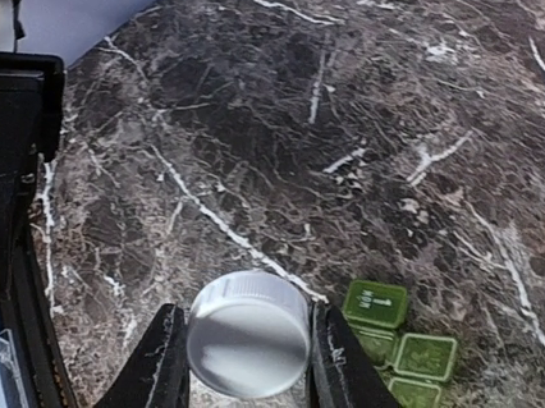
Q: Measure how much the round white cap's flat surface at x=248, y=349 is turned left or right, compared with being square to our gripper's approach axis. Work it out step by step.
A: Normal (right, down, forward): x=0.03, y=0.28, z=-0.96
Fingers: x=-0.04, y=-0.63, z=0.78
Result: 1° left
